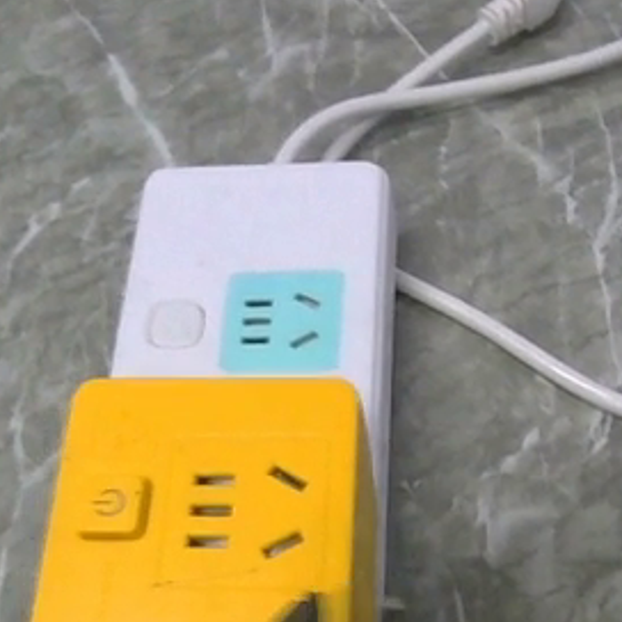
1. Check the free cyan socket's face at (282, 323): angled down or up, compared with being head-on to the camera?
Up
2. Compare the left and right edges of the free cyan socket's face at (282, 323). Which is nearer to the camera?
Right
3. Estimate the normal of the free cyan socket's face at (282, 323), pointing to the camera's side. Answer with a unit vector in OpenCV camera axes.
(-0.14, -0.59, -0.79)
